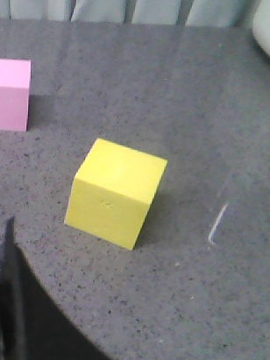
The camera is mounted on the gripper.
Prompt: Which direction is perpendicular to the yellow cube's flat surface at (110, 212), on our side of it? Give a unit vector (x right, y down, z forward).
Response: [-0.25, 0.60, -0.76]

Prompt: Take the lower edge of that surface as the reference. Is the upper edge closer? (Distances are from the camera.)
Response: yes

